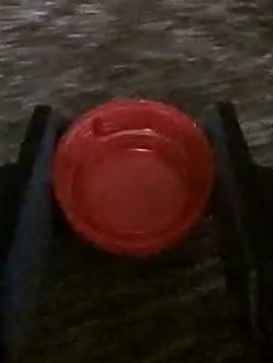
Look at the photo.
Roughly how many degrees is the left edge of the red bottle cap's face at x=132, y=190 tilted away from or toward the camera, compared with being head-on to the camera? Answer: 1° toward.
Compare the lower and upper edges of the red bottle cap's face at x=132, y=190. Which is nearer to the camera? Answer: Lower.
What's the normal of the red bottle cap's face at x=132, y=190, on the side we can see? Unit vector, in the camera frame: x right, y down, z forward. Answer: x=0.03, y=-0.24, z=-0.97
